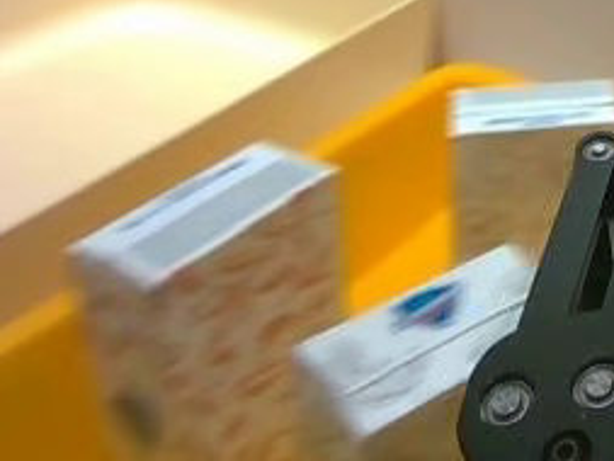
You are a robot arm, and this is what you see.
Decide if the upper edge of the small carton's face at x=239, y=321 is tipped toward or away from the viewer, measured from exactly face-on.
toward
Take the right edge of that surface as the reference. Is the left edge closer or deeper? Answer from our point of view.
closer
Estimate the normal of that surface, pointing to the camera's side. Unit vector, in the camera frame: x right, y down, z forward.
x=0.70, y=0.31, z=-0.64
